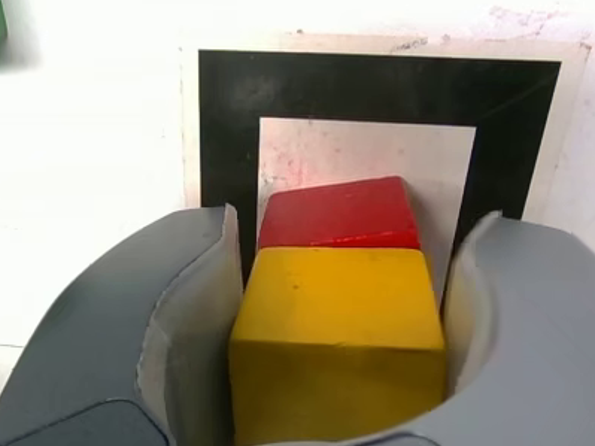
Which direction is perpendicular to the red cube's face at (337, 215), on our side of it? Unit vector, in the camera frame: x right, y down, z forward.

[-0.13, -0.91, -0.38]

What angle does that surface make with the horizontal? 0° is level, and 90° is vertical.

90°.

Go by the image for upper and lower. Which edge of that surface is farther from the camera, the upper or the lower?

Upper.

